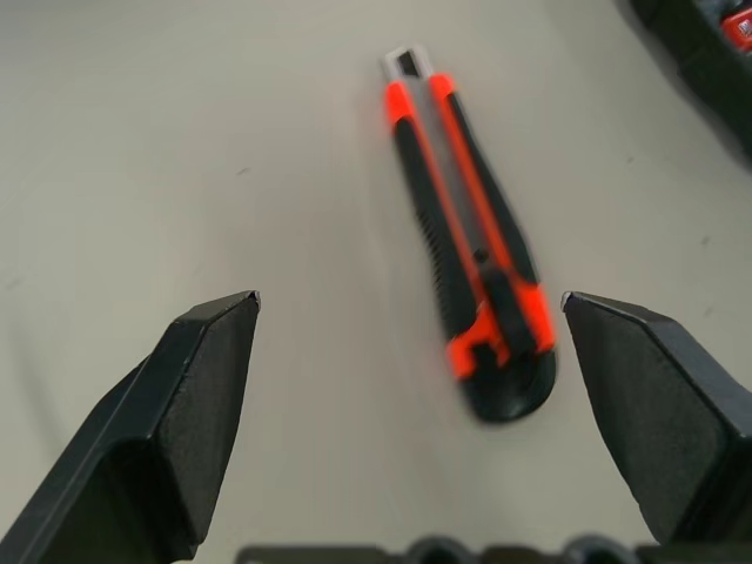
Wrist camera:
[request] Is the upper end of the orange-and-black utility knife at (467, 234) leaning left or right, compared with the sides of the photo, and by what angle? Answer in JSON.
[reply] {"direction": "left", "degrees": 18}
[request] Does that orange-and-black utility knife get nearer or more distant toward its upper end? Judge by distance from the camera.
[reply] More distant.
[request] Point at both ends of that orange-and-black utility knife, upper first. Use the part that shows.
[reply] (404, 47) and (526, 416)
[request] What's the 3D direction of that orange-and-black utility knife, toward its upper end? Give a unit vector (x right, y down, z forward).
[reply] (-0.23, -0.92, 0.31)
